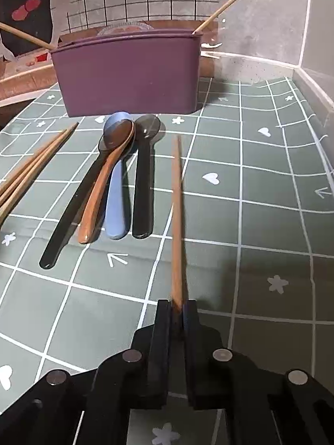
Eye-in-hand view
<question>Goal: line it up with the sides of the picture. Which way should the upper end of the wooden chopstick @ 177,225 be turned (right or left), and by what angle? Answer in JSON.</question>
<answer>{"turn": "none", "degrees": 0}</answer>
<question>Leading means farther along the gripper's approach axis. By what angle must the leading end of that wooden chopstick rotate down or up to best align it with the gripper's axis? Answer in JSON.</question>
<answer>{"turn": "down", "degrees": 39}</answer>
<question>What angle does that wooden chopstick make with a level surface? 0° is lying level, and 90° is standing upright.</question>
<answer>1 deg</answer>
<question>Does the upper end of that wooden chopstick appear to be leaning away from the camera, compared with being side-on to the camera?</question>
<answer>yep</answer>
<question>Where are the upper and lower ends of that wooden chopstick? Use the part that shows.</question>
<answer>176,135 and 178,316</answer>
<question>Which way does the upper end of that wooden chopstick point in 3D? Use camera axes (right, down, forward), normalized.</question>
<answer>x=0.02, y=-0.75, z=0.66</answer>
